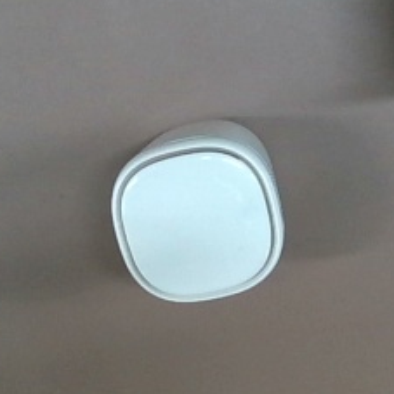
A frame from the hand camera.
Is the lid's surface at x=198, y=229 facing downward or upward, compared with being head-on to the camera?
downward
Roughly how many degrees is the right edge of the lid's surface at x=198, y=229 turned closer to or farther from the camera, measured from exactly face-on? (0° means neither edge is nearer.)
closer to the camera by 7 degrees
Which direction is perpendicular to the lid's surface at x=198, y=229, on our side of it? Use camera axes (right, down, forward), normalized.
[-0.13, 0.26, -0.96]
